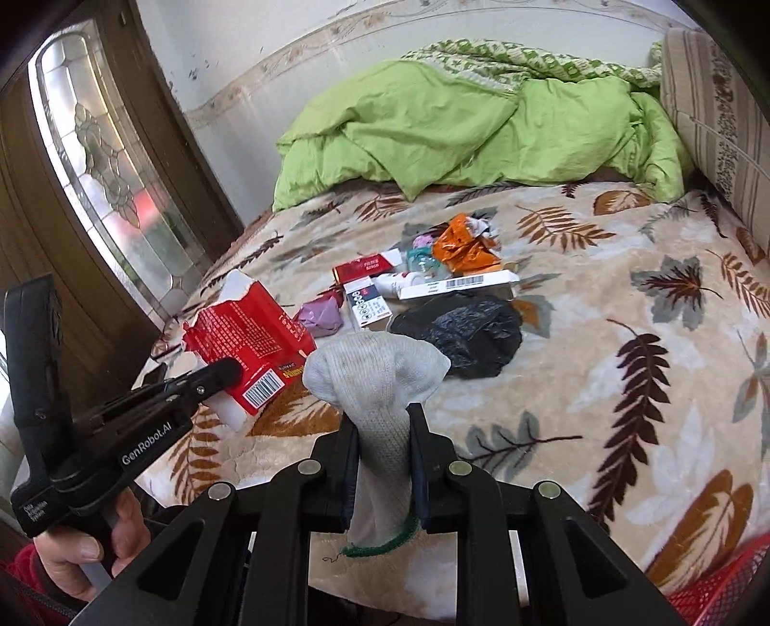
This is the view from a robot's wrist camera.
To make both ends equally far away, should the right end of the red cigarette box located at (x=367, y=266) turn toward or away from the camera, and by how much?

Turn it away from the camera by 3 degrees.

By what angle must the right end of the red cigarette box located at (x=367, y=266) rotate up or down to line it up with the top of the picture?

Turn it down by 16 degrees.

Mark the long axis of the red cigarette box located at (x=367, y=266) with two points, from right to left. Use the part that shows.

(x=401, y=257) and (x=334, y=276)

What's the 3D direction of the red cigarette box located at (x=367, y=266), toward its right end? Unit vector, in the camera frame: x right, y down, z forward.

(0.96, -0.26, -0.04)

